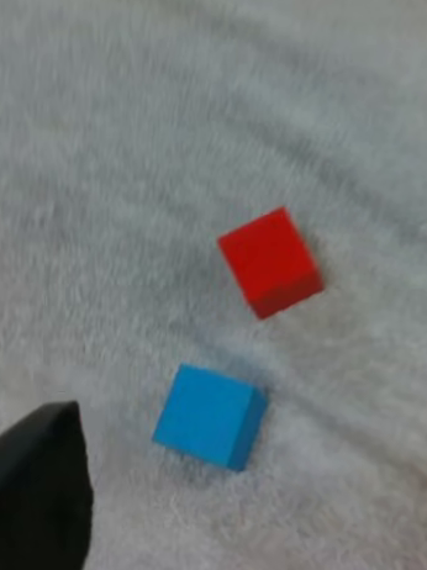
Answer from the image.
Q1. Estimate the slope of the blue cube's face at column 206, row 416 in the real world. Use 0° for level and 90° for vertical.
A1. 3°

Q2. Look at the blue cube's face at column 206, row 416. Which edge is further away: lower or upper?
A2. the upper edge

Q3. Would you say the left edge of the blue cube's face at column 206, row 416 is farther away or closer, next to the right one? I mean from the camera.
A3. farther away

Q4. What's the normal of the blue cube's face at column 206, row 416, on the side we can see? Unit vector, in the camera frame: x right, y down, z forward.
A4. x=-0.18, y=-0.35, z=-0.92

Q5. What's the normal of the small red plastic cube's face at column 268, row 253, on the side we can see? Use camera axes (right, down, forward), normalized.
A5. x=-0.17, y=-0.26, z=-0.95

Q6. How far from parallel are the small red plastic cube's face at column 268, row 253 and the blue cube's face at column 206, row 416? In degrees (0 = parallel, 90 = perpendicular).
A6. 5°

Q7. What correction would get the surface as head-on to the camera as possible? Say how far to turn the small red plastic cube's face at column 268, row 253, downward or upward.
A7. turn it 18° downward

